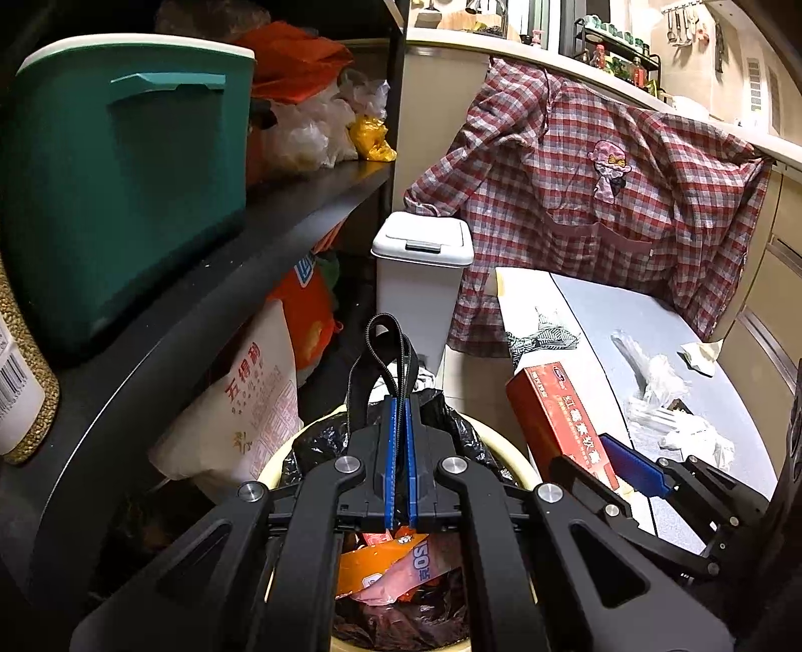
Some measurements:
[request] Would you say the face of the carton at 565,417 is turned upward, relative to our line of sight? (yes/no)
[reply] yes
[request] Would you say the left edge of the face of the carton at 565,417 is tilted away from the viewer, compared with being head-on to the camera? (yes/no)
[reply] no
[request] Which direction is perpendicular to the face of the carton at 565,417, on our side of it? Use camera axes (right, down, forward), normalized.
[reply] [0.19, -0.64, -0.74]
